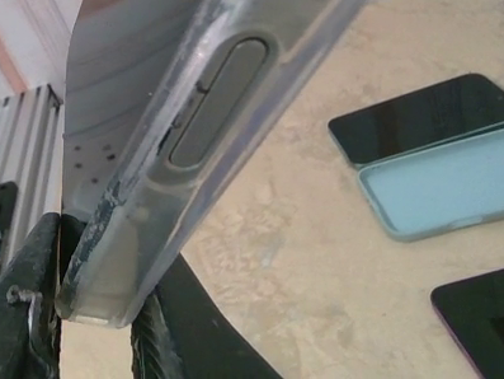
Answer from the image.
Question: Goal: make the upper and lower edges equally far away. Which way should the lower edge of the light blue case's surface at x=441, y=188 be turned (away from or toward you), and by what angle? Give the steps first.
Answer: Normal (right, down, forward): x=-0.22, y=-0.63, z=-0.75
Result: turn it away from me by 39 deg

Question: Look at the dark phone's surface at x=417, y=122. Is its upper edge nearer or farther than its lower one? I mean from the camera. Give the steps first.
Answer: Normal (right, down, forward): x=-0.23, y=-0.63, z=-0.74
Result: farther

